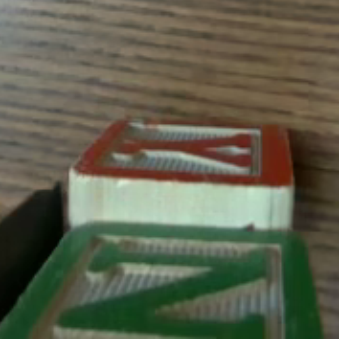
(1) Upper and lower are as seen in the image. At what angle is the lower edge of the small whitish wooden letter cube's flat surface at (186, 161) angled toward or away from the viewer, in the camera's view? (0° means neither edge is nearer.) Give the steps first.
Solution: Normal (right, down, forward): [0.04, -0.94, -0.35]
Result: 70 degrees toward.
